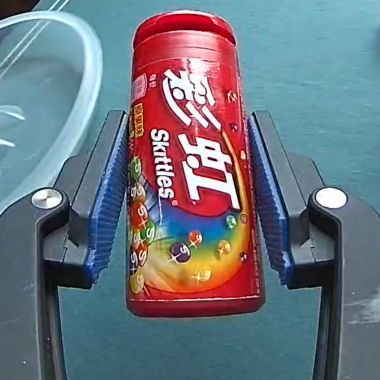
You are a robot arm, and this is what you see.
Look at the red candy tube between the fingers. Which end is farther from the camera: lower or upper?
upper
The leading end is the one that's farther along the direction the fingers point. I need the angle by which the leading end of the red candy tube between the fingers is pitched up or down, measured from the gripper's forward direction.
up by 39 degrees
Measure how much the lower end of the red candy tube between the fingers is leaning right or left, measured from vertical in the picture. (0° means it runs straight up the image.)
right by 4 degrees
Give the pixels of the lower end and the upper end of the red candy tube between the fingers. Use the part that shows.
(203,315) and (181,11)
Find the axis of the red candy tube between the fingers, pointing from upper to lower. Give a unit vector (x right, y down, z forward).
[0.07, 0.98, -0.21]
